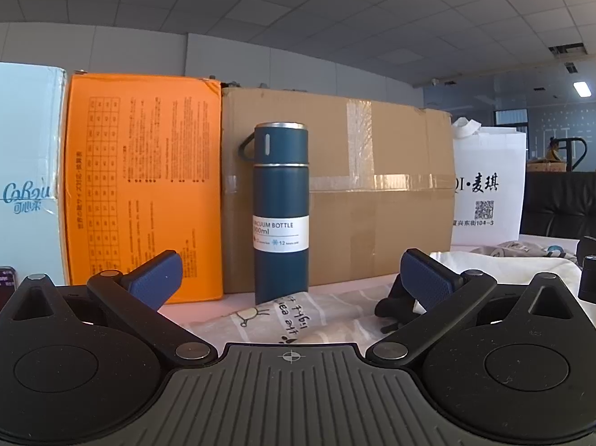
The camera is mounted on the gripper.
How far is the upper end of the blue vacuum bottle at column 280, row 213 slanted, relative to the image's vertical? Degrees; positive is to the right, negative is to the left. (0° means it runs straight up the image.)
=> -1
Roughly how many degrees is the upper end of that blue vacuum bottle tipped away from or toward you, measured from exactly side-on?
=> toward me by 8 degrees
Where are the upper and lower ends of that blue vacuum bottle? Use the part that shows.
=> column 279, row 122 and column 281, row 303
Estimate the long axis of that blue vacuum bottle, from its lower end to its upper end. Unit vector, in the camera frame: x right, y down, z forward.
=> [-0.01, -0.99, -0.16]
